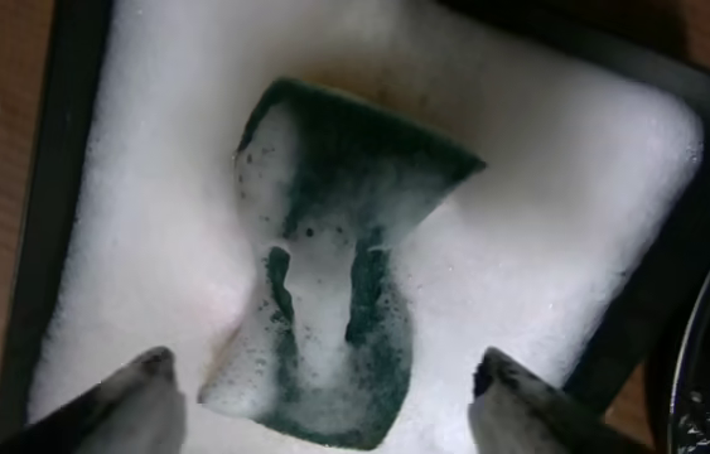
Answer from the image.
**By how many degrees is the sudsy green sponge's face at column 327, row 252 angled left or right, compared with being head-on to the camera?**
left by 4 degrees

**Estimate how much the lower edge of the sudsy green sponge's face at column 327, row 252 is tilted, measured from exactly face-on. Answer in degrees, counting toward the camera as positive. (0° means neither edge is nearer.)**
-20

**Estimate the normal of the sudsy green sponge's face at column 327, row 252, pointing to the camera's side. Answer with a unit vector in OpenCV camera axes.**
[-0.01, 0.28, -0.96]

